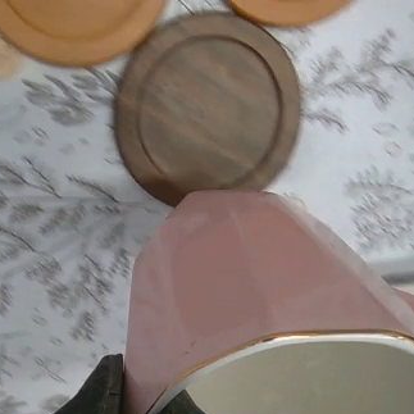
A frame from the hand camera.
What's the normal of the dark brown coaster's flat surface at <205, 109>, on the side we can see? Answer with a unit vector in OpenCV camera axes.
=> (0.19, 0.19, -0.96)
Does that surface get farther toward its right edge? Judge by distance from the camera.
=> Yes.
